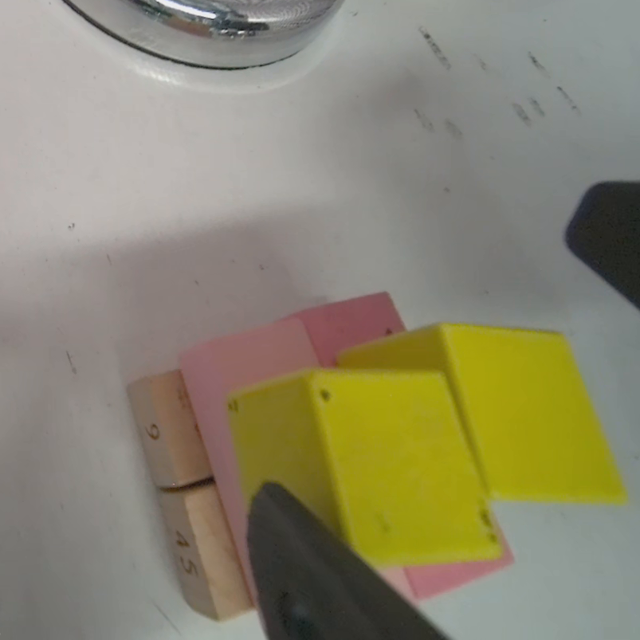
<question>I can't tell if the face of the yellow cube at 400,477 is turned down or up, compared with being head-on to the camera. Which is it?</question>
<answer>up</answer>
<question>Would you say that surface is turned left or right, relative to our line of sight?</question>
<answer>right</answer>
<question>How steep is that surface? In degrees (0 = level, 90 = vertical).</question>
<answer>1 degree</answer>
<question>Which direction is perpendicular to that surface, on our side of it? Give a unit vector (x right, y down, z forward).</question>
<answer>x=0.60, y=-0.29, z=-0.74</answer>
